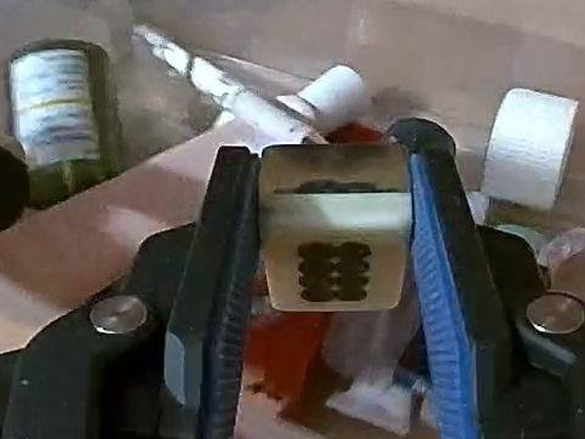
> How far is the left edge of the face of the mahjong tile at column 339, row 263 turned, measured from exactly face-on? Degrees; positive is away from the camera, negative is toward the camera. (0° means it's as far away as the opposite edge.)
5
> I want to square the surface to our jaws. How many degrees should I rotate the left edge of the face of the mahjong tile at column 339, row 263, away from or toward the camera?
Turn it 4° toward the camera
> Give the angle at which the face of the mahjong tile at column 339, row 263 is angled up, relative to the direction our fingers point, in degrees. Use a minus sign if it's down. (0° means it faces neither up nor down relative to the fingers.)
-13
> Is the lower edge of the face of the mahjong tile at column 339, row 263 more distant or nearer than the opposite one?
More distant
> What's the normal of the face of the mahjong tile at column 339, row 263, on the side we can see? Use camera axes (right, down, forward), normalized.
x=-0.10, y=0.71, z=-0.70
